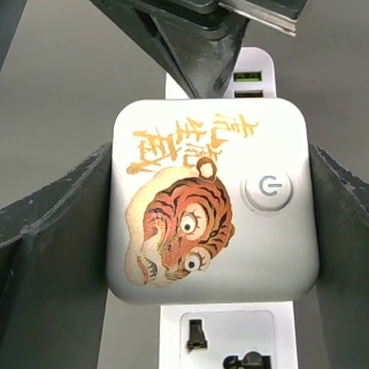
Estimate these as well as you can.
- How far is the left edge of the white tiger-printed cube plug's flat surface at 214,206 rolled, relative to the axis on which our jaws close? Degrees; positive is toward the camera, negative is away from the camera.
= 3
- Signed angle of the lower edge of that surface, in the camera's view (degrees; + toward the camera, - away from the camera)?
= 8
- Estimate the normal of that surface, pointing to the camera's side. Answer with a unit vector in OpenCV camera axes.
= [-0.02, -0.19, -0.98]
